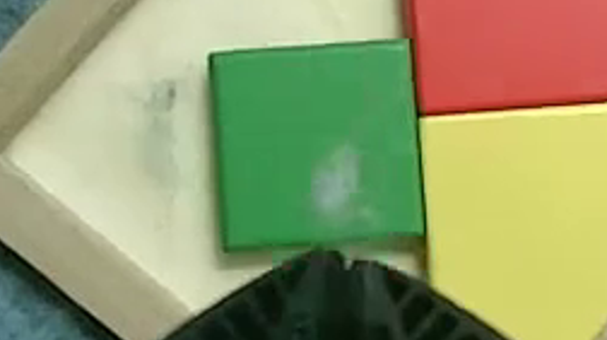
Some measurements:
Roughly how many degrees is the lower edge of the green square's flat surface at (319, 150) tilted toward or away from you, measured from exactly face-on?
1° toward me

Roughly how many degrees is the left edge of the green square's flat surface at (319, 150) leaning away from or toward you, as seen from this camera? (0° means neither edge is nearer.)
1° away from me

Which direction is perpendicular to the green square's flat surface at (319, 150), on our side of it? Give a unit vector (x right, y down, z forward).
[-0.04, 0.01, -1.00]

